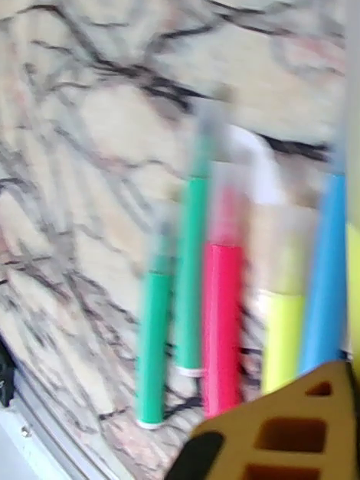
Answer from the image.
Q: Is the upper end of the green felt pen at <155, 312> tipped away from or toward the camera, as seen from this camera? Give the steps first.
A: Ends: upper <171, 193>; lower <148, 428>
Axis, lower to upper (right, down, forward): x=0.18, y=-0.96, z=-0.22
Result: Toward.
